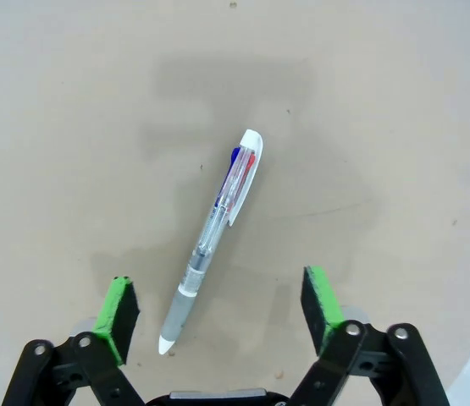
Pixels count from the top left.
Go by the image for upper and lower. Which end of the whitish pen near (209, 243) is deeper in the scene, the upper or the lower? Lower.
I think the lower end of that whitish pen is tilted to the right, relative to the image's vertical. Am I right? Nope.
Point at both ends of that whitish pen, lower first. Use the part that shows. (158, 352) and (260, 133)
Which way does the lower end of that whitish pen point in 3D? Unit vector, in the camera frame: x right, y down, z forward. x=-0.41, y=0.89, z=0.17
